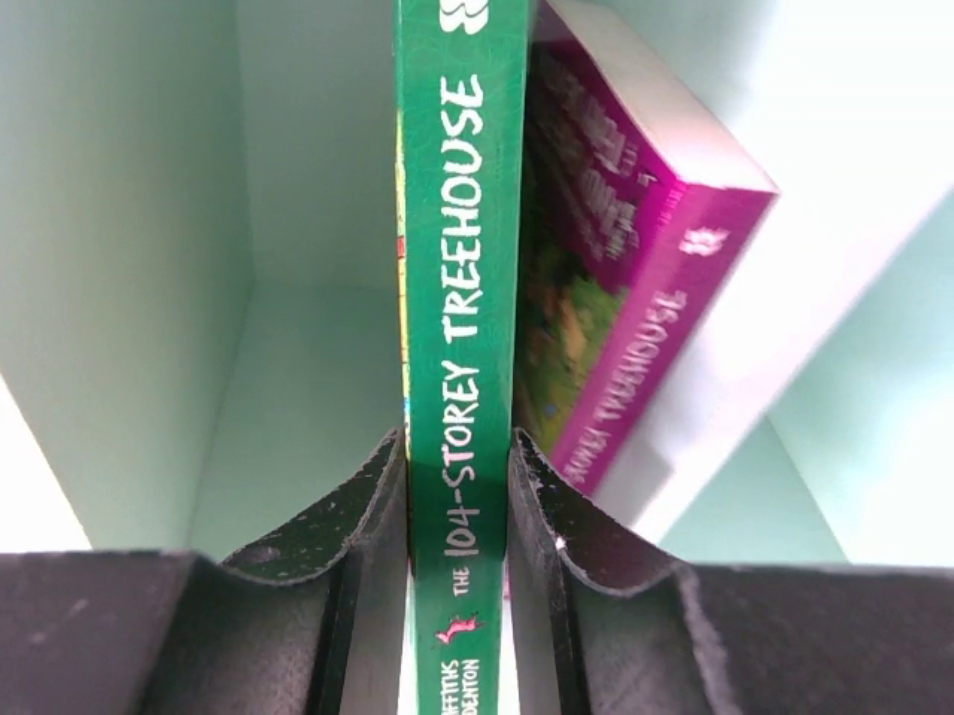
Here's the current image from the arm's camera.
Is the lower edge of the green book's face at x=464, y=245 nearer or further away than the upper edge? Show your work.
Normal (right, down, forward): (0.11, 0.37, -0.92)
Result: further away

